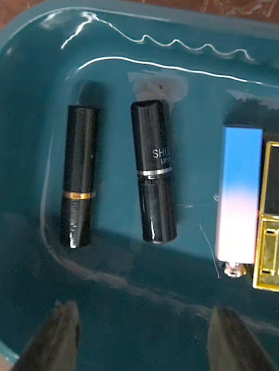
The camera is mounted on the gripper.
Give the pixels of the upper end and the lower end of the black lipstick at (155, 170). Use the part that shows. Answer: (148, 100) and (161, 243)
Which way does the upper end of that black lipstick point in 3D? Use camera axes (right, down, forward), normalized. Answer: [-0.10, -0.96, -0.25]
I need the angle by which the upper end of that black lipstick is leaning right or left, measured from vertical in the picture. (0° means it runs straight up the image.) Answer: 5 degrees left.
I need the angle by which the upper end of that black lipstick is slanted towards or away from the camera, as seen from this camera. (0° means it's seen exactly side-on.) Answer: 13 degrees towards.
